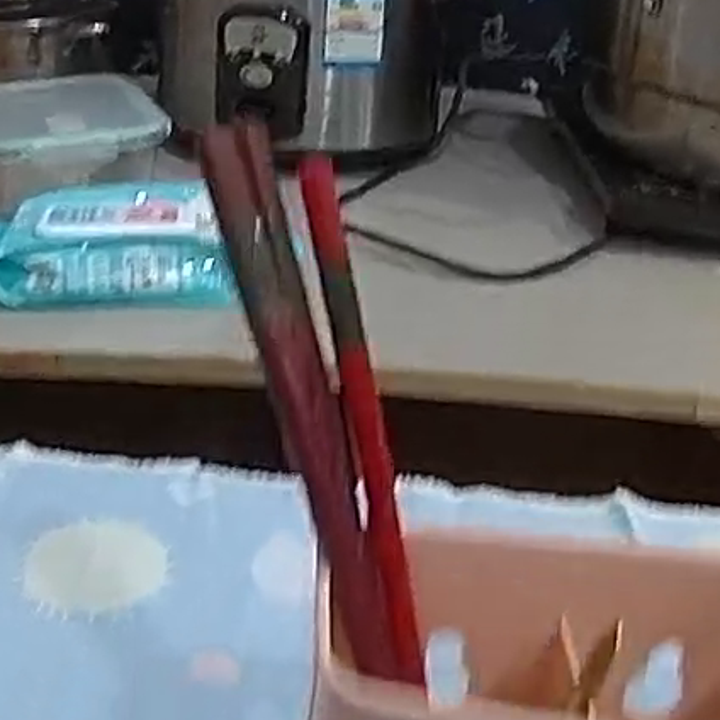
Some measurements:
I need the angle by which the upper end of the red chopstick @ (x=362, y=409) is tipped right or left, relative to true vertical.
left by 19 degrees
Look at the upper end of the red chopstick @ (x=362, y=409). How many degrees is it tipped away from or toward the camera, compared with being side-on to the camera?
toward the camera by 8 degrees
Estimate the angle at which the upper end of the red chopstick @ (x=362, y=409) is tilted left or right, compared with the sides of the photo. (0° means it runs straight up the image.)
left by 11 degrees
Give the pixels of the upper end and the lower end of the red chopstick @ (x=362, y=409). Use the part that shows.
(x=310, y=153) and (x=409, y=667)
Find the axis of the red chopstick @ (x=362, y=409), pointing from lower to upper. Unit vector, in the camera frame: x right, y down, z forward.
[-0.19, -0.98, -0.08]
